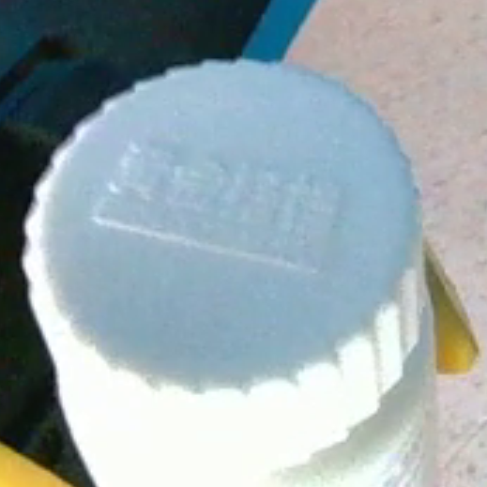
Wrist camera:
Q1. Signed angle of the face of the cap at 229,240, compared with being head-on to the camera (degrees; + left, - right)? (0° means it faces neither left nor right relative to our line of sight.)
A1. 9

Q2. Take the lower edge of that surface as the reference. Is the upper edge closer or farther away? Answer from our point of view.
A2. Farther away.

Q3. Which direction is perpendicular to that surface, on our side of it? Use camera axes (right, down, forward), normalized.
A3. [-0.12, -0.50, -0.86]

